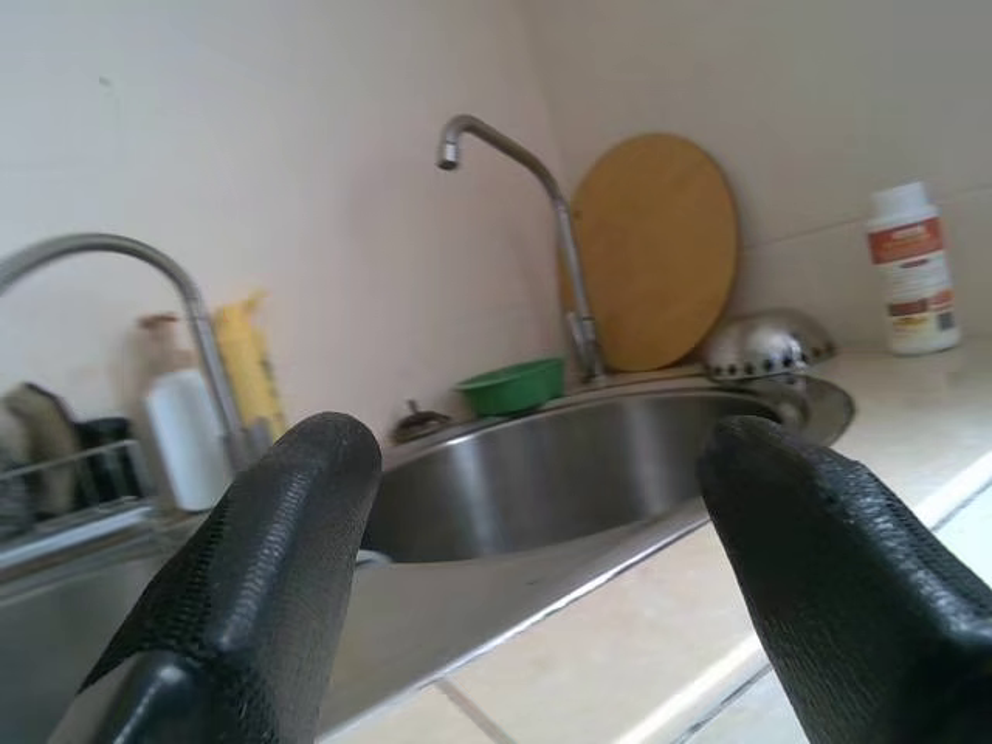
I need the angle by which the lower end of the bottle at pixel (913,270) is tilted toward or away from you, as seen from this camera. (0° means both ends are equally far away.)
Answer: 1° away
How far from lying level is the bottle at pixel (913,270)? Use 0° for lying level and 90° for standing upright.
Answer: 87°
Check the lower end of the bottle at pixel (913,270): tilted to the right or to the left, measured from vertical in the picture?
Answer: Right
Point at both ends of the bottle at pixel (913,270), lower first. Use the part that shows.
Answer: (930,352) and (896,187)
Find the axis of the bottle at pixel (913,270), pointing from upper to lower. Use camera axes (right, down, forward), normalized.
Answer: (0.22, 0.97, 0.04)
